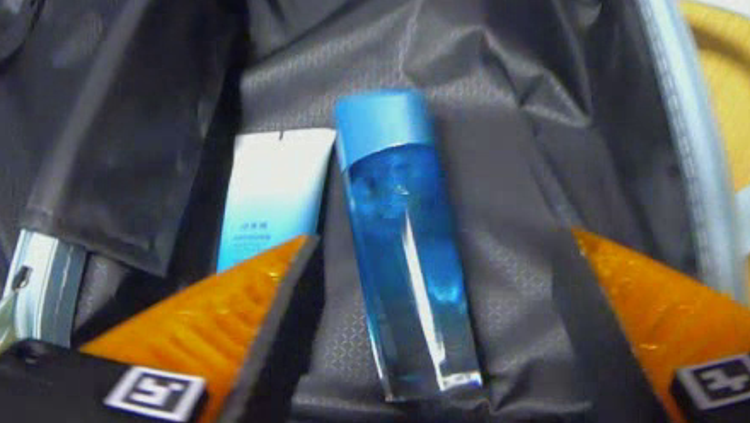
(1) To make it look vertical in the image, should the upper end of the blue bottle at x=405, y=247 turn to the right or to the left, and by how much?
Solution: turn it right by 11°
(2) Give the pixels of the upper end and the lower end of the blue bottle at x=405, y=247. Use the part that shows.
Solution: x=377, y=91 and x=438, y=399
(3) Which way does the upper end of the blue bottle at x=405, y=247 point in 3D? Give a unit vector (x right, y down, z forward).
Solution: [-0.14, -0.98, 0.17]
